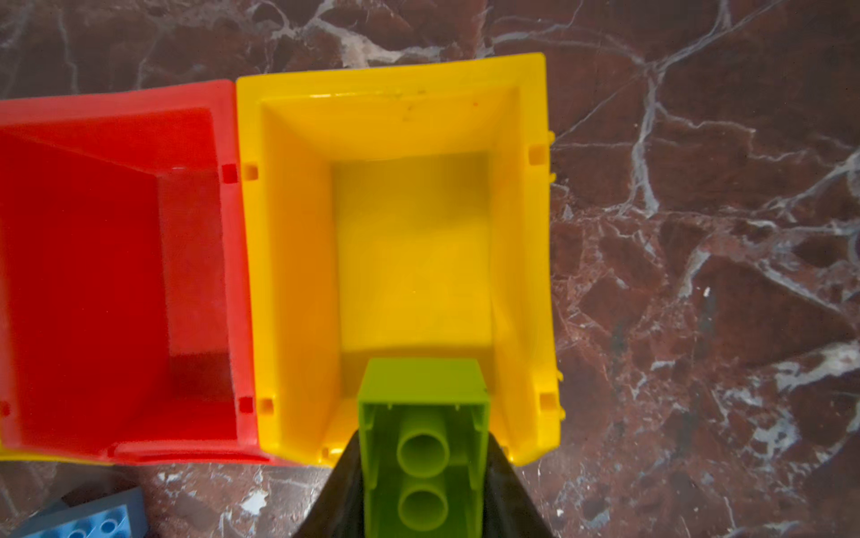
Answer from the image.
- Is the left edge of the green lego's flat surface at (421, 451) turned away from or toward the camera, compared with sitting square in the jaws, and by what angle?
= 0 degrees.
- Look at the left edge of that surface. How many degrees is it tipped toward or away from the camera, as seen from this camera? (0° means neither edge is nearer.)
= 1 degree toward.
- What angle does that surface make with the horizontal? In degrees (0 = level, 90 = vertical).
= 8 degrees.
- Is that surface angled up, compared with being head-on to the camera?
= Nope.
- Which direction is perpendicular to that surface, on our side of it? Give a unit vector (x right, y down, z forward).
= (0.04, 0.17, -0.99)
